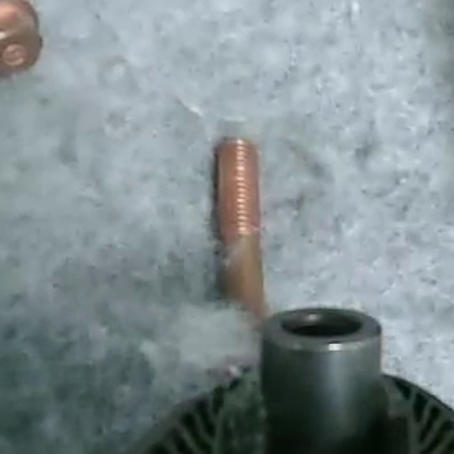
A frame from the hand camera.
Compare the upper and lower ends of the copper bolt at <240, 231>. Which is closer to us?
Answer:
Lower
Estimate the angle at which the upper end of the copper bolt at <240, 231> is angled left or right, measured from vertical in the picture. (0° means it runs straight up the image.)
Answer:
3 degrees left
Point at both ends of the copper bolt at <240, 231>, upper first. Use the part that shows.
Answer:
<235, 138> and <245, 322>
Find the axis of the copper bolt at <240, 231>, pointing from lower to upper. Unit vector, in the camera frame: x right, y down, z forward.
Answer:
(-0.04, -0.91, 0.40)
